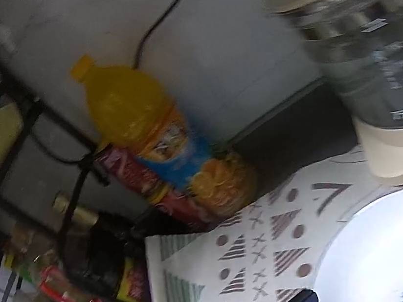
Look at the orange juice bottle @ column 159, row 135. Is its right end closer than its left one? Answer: no
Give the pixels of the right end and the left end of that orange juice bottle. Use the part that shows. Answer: column 247, row 206 and column 78, row 59
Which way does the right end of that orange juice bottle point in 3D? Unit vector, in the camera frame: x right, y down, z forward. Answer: (0.74, 0.60, 0.30)
